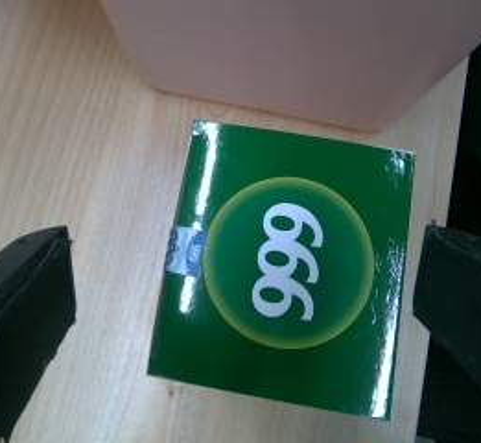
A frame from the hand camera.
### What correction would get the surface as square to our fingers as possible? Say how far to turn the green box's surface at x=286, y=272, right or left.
turn it right by 2°

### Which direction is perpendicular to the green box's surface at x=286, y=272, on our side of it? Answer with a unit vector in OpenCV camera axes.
x=0.06, y=-0.17, z=-0.98

